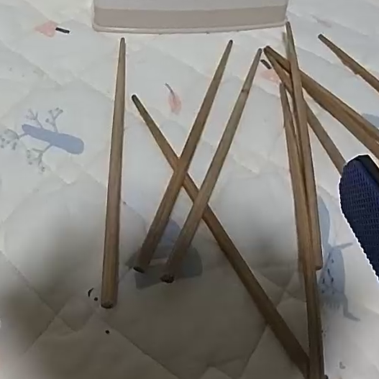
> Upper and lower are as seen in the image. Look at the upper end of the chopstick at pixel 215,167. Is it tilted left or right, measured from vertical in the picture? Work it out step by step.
Ends: upper 260,49; lower 165,281
Result: right
